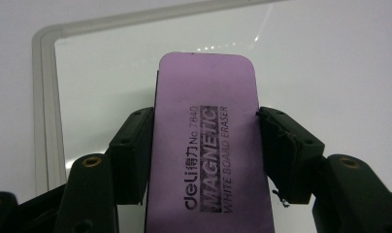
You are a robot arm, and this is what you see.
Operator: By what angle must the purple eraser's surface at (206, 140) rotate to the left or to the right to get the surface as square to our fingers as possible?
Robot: Turn it 4° left
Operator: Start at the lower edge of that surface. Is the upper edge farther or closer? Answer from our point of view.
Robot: Farther
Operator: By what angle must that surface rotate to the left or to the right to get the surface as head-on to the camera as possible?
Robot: Turn it 8° left
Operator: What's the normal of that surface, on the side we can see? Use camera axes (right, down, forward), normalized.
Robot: x=0.09, y=-0.43, z=-0.90
